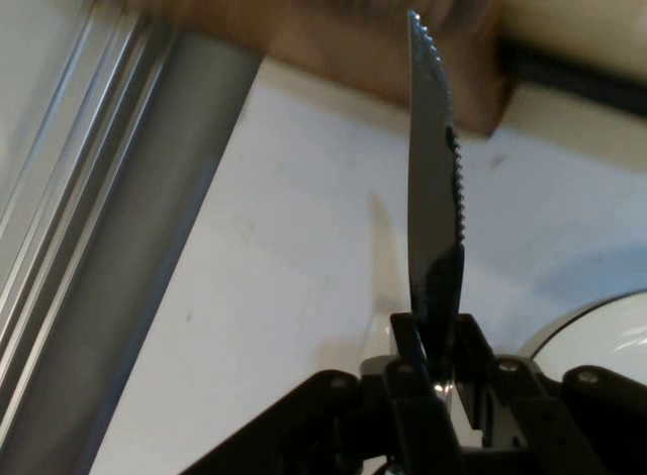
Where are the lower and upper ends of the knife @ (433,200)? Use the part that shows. (437,382) and (430,9)
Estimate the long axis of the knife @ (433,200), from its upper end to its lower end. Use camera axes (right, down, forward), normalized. x=0.06, y=0.97, z=0.22
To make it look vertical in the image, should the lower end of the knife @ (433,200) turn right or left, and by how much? turn it 1° left
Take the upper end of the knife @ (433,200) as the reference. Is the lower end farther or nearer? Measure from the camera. farther
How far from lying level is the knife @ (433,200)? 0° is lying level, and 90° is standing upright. 23°
